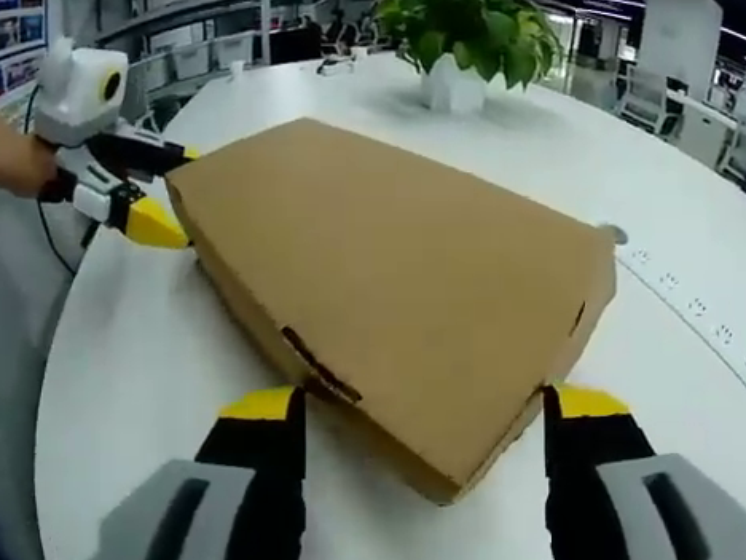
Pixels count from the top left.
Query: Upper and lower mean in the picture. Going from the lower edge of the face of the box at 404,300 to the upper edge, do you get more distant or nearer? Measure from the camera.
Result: More distant.
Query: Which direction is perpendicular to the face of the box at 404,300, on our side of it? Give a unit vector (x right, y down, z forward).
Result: [-0.07, -0.71, -0.70]
